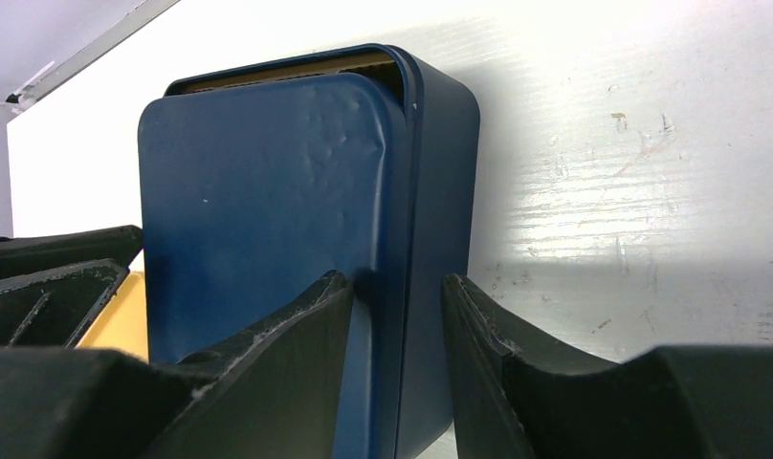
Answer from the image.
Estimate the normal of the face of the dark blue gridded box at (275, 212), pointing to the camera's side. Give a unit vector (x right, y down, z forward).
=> x=-0.59, y=0.05, z=-0.81
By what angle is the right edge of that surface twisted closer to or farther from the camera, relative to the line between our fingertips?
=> Closer by 34 deg
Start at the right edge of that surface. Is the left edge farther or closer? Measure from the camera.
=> Farther
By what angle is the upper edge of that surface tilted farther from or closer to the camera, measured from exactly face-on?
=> Closer by 2 deg
